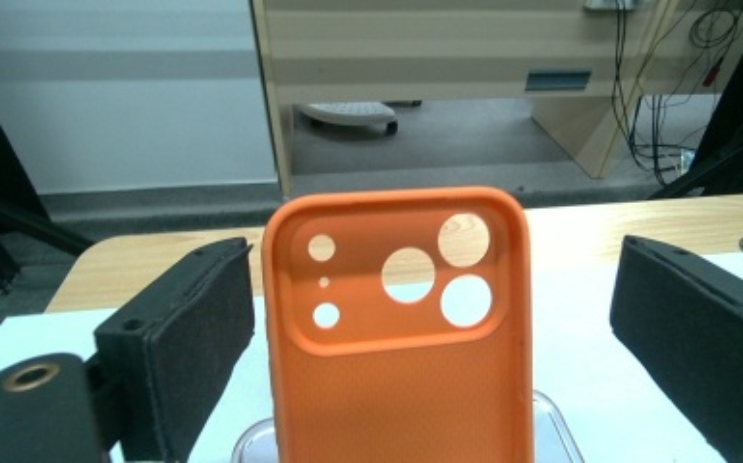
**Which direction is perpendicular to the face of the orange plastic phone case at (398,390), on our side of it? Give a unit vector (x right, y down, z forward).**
(0.10, 0.06, -0.99)

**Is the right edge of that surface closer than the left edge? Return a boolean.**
False

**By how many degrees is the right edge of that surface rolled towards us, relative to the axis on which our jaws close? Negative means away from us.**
-8

